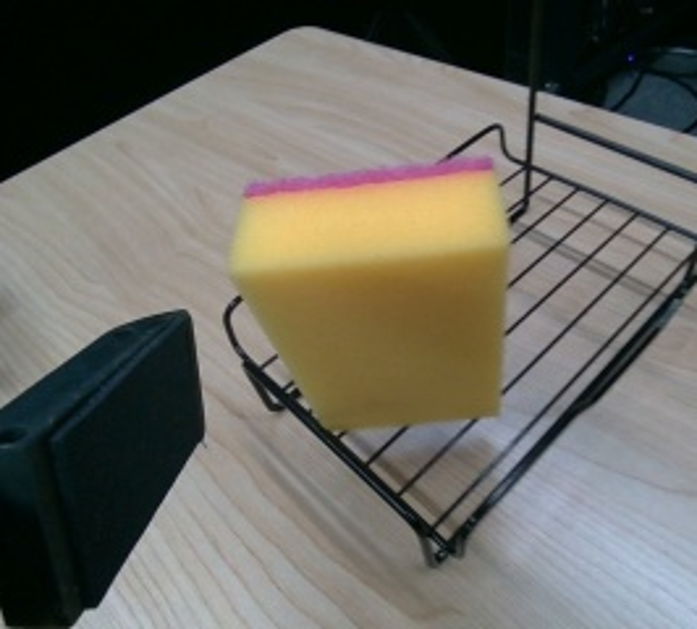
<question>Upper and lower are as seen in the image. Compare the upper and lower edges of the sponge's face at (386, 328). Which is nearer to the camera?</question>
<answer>Upper.</answer>
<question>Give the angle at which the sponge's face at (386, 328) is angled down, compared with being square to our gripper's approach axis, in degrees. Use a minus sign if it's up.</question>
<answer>39</answer>
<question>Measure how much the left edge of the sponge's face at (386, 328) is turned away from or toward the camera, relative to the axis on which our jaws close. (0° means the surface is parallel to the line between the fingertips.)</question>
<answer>Toward by 3 deg.</answer>
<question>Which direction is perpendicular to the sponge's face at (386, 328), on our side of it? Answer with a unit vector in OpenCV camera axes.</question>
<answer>(-0.02, 0.84, -0.54)</answer>
